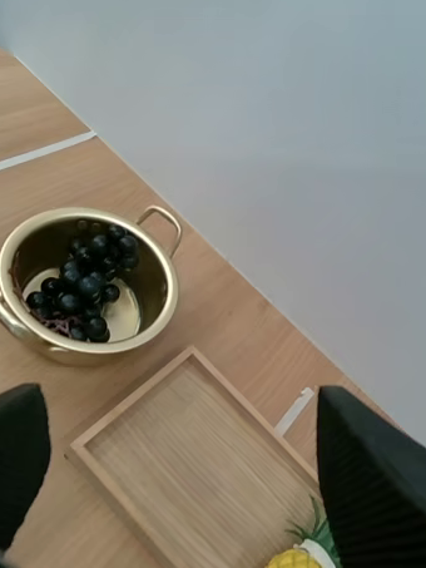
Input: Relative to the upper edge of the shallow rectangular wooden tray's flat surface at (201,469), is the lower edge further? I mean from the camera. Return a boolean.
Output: false
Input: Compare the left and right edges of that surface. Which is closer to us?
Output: the left edge
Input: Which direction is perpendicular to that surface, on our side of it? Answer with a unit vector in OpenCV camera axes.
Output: x=0.37, y=-0.56, z=-0.74
